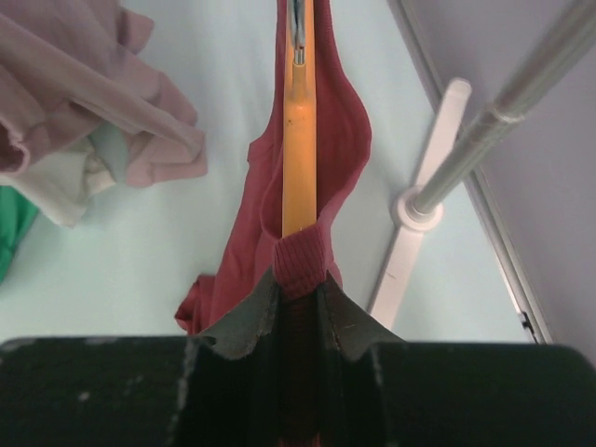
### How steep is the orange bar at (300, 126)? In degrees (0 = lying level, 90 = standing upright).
3°

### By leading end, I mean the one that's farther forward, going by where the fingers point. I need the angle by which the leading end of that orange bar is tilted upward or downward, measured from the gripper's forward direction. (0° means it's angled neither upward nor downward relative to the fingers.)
30° up

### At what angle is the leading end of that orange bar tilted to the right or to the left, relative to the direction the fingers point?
1° right

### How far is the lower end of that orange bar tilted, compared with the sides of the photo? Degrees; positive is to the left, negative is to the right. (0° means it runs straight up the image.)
1

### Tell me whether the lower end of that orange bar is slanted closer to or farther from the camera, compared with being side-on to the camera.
Closer

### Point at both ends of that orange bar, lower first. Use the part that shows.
(299, 236) and (302, 0)

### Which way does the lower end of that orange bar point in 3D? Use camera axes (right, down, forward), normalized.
[-0.01, 0.99, -0.16]

